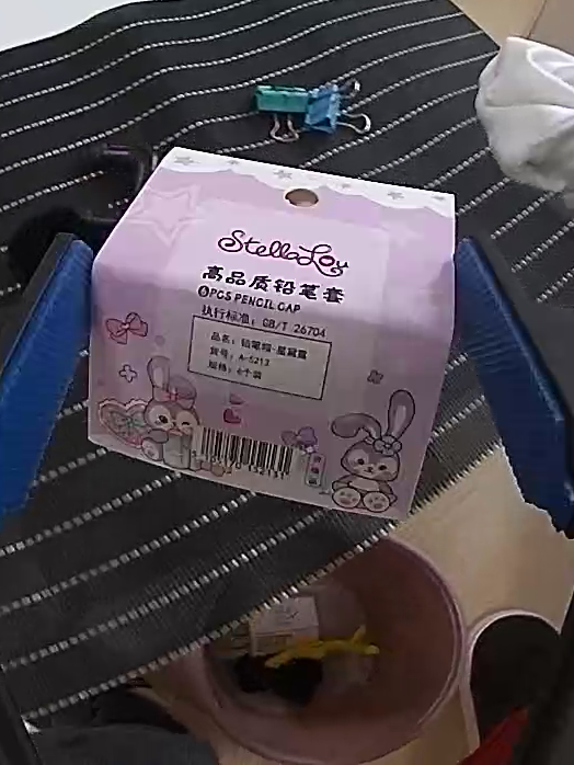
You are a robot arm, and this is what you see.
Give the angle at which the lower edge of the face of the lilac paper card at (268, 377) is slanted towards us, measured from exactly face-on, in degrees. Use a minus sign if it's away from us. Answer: -22
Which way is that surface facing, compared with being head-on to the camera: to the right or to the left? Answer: To the left.
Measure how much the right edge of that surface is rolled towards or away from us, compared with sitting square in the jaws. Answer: 11 deg towards us.
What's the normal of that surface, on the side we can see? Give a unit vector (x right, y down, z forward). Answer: x=-0.15, y=0.38, z=-0.91
